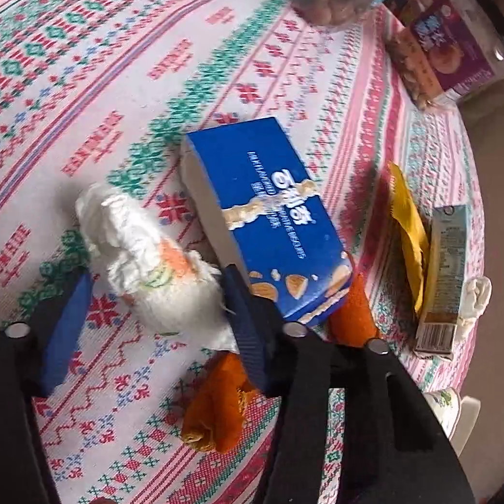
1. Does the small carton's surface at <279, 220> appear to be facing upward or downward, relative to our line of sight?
Upward
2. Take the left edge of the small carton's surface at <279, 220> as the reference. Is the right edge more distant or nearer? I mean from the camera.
More distant
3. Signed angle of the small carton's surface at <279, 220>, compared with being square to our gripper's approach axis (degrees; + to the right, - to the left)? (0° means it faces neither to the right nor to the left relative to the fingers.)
9
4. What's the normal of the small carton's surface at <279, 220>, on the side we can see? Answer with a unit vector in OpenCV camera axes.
(0.42, -0.30, -0.86)
